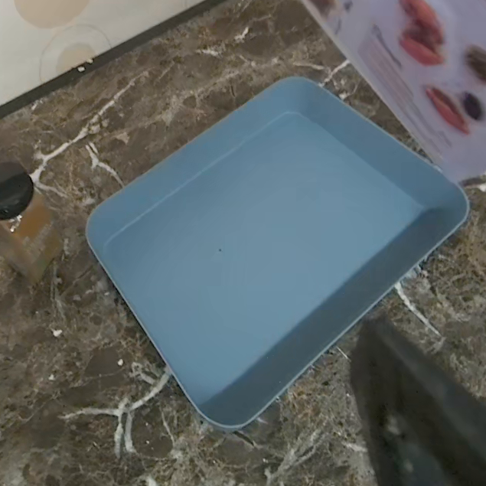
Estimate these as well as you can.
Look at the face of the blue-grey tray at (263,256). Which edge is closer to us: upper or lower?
lower
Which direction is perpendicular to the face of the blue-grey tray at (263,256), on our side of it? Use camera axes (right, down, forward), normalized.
x=0.07, y=-0.48, z=-0.88
